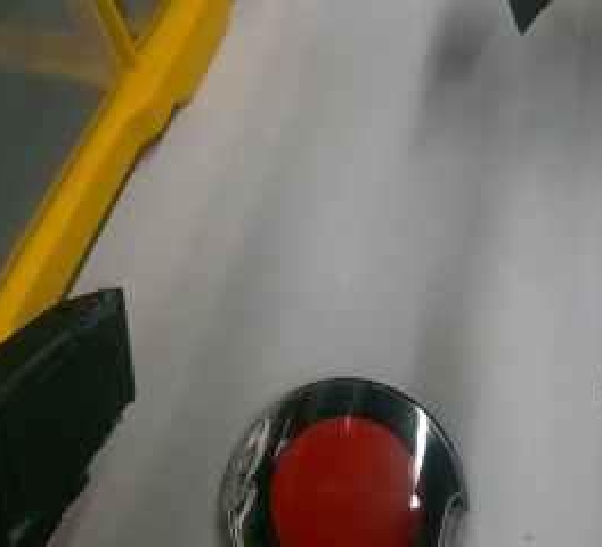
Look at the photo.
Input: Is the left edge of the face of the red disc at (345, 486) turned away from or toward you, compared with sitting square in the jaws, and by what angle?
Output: 0 deg
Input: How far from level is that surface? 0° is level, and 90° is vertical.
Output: 2 deg
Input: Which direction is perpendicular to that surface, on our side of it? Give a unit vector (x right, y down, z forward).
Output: (-0.04, -0.43, -0.90)
